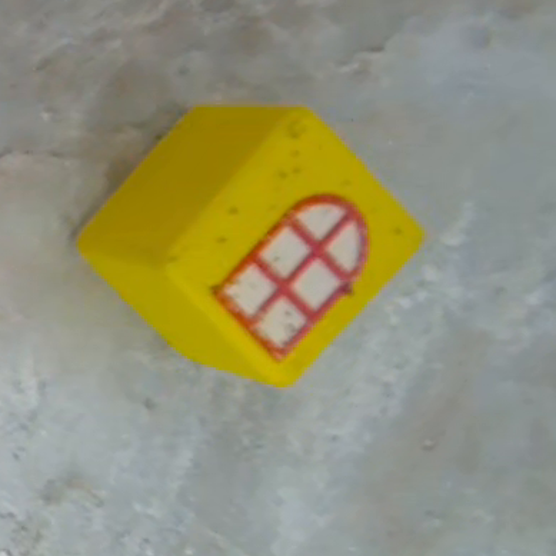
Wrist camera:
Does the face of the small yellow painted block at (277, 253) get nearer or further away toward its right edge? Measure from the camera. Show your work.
Normal (right, down, forward): [0.68, 0.17, -0.71]
Result: further away
